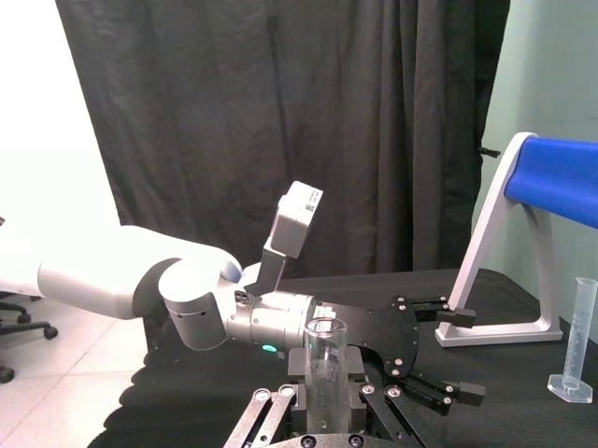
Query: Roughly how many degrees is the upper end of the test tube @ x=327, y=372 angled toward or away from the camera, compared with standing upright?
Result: 29 degrees away from the camera
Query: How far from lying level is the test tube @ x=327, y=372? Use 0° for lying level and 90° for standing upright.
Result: 61 degrees
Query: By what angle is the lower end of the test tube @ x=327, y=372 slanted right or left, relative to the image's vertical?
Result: 1 degree right
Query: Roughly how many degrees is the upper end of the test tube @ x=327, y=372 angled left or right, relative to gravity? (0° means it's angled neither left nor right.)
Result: 2 degrees right
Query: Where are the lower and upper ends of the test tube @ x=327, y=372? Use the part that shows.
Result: x=328, y=433 and x=325, y=317
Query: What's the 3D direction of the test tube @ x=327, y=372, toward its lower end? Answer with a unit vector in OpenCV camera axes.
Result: [0.01, 0.98, -0.22]
